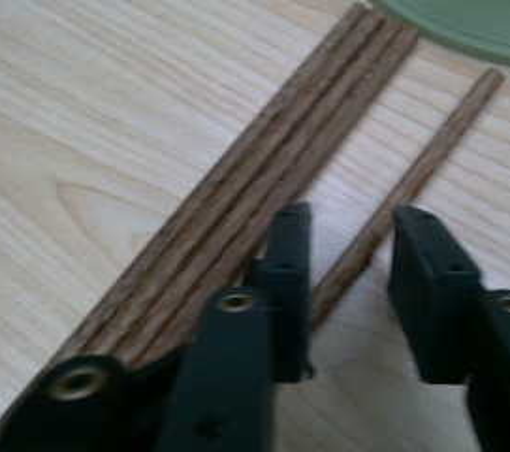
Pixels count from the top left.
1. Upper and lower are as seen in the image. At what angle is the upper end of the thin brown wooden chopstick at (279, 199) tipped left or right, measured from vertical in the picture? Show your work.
Ends: upper (413, 29); lower (144, 369)
Result: 38° right
